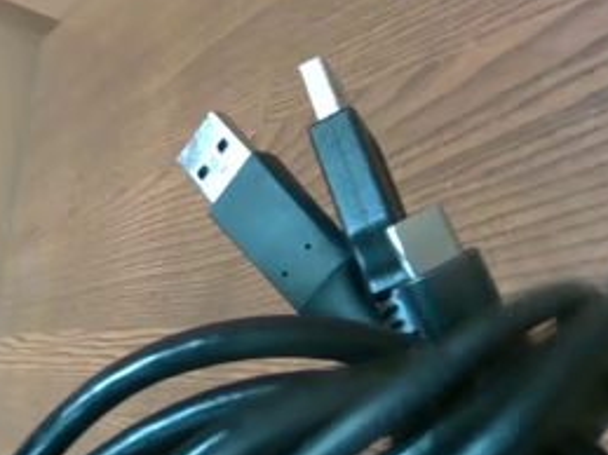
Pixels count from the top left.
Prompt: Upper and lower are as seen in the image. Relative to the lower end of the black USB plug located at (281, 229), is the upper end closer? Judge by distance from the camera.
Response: No

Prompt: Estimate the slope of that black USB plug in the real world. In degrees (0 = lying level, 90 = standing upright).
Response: 30 degrees

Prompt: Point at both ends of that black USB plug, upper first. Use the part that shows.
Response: (192, 130) and (369, 328)

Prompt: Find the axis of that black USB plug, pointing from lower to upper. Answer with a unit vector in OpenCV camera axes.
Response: [-0.65, -0.71, 0.27]

